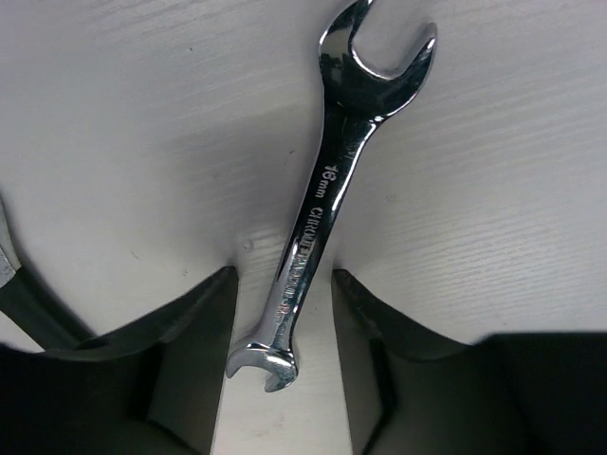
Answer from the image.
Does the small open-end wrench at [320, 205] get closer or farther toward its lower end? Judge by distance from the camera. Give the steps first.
Ends: lower [255, 388]; upper [390, 5]
Axis, upper to lower (right, down, forward): [-0.27, 0.81, 0.53]
Result: Farther
